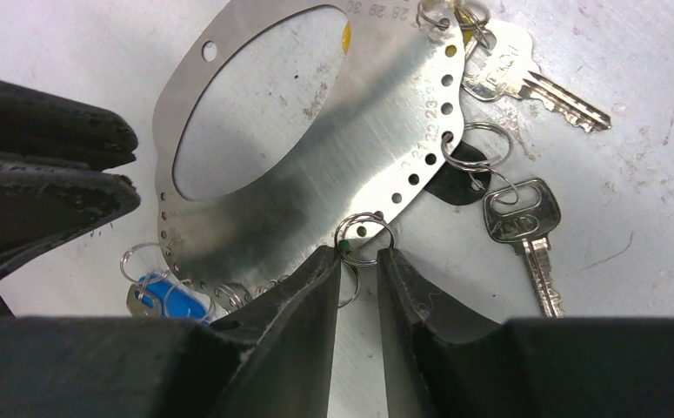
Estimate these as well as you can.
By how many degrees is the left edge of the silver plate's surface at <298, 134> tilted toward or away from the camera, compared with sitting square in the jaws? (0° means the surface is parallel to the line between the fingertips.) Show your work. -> Normal (right, down, forward): x=-0.44, y=0.11, z=-0.89
Line between the fingertips: x=1.00, y=0.00, z=-0.07
Result: 22 deg away.
